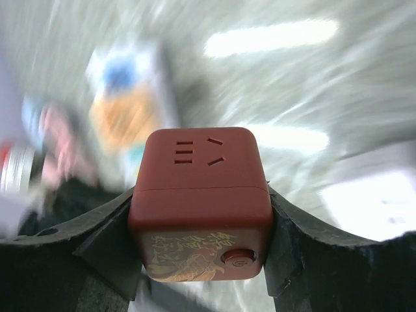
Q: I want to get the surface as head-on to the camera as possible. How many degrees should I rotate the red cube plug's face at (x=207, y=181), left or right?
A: Turn it 1° right
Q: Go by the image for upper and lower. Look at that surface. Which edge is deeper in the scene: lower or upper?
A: The upper edge
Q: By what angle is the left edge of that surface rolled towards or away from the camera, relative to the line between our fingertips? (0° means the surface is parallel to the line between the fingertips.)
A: 0°
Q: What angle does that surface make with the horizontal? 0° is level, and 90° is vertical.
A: 76°
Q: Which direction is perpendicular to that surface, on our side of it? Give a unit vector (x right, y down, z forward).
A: (-0.01, -0.72, -0.70)
